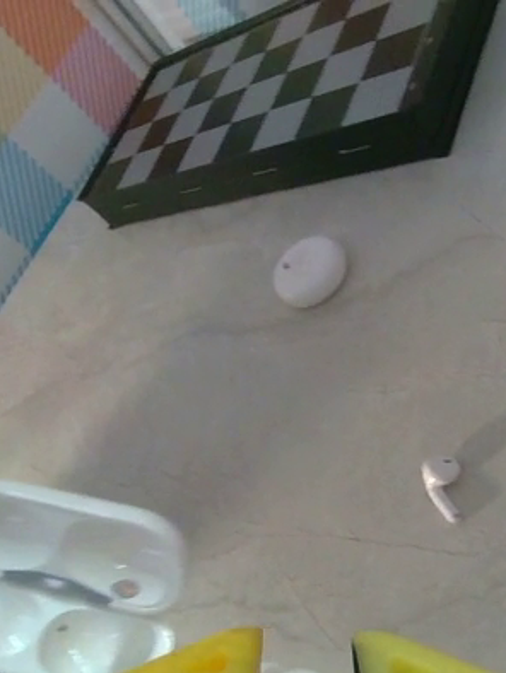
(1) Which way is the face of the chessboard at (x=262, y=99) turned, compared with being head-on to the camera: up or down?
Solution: up
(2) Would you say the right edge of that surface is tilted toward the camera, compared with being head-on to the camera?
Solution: yes
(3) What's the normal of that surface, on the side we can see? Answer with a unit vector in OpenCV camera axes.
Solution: [-0.59, -0.53, -0.61]
